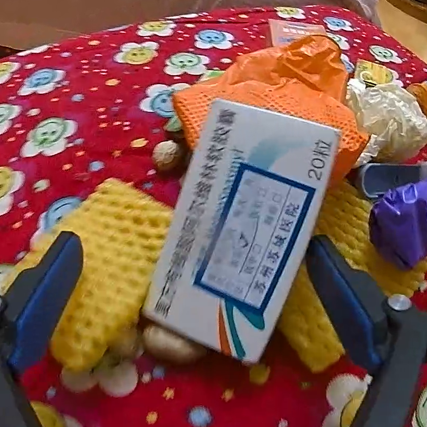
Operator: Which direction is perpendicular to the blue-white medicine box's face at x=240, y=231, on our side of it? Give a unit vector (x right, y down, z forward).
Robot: (-0.37, -0.01, -0.93)
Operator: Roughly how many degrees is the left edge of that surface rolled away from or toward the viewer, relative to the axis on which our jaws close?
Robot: away from the viewer by 26°
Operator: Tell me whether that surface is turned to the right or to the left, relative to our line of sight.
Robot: to the left
